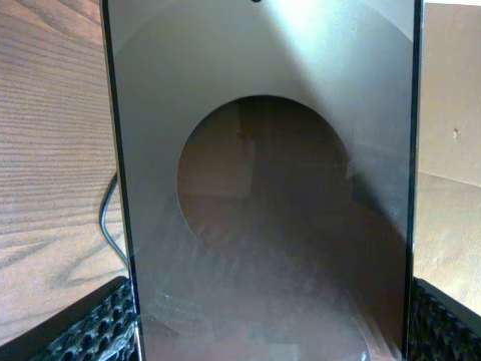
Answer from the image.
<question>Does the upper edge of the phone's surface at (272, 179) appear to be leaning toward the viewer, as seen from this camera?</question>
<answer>yes</answer>
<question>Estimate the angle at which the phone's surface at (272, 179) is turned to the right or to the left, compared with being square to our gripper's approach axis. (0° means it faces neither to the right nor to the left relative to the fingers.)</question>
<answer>left by 2°</answer>
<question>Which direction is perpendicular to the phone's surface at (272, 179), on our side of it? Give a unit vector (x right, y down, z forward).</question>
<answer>x=-0.13, y=0.17, z=-0.98</answer>
